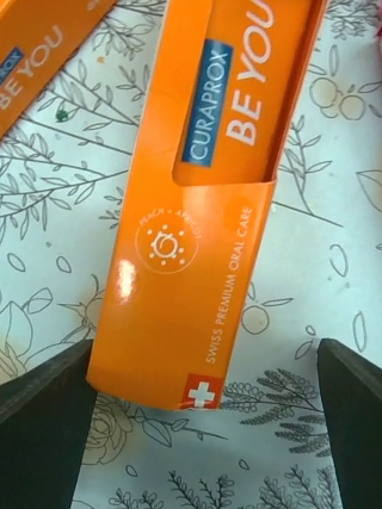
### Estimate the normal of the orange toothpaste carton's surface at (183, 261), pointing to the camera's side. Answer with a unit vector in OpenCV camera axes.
x=-0.03, y=0.03, z=-1.00

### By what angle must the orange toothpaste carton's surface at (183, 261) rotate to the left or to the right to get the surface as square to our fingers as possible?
Turn it 2 degrees left.

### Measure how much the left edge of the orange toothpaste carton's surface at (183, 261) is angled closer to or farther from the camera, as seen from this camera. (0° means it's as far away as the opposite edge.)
2 degrees farther.

